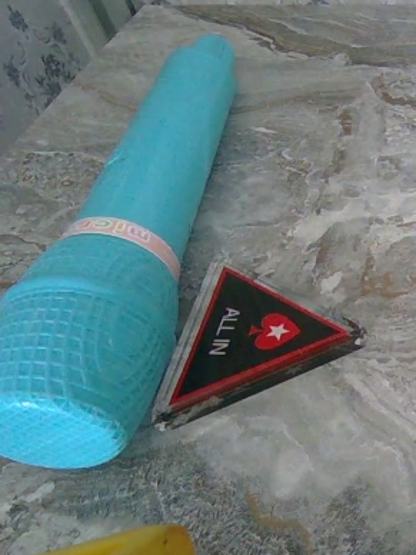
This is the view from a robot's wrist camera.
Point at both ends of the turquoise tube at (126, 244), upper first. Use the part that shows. (219, 36) and (29, 464)
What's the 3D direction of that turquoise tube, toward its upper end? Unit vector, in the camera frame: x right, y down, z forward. x=0.18, y=-0.67, z=0.72
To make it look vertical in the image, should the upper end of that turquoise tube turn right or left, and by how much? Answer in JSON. {"turn": "left", "degrees": 24}
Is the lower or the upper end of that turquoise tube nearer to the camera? lower
